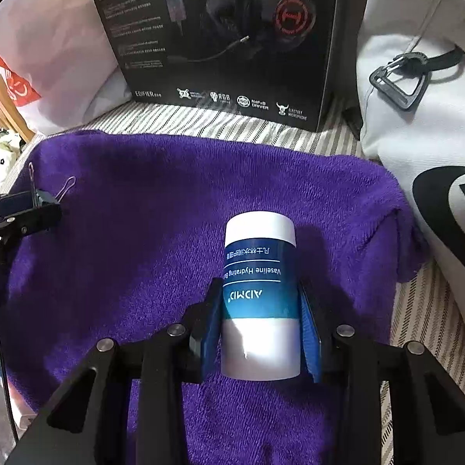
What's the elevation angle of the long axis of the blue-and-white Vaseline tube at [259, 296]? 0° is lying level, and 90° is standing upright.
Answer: 1 deg
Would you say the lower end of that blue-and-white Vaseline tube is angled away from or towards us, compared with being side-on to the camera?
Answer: towards us
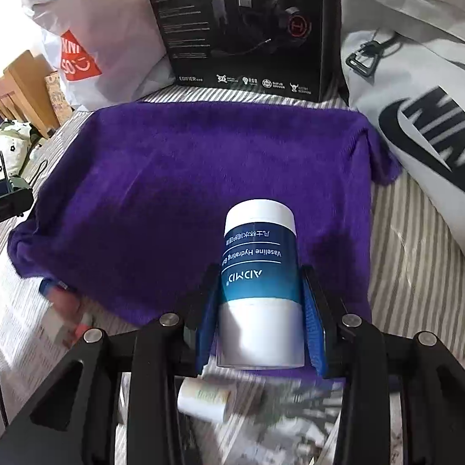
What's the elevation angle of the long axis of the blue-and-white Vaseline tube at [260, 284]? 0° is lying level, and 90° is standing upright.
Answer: 4 deg
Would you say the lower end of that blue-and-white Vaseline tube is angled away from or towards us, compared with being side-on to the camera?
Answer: towards us
